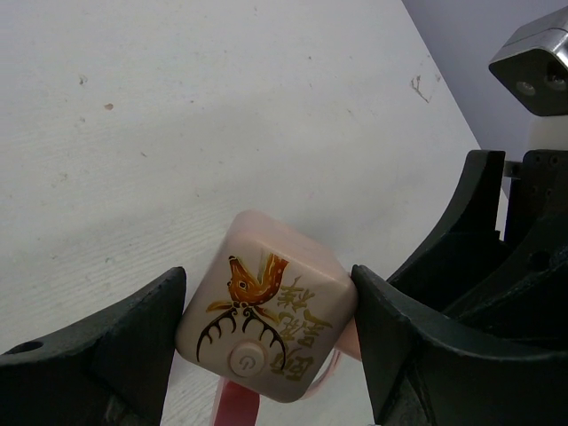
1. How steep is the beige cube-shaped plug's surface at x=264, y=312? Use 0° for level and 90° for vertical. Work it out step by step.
Normal (right, down, forward): [0.09, 0.08, -0.99]
Up: [0.49, -0.30, -0.82]
Result: 34 degrees
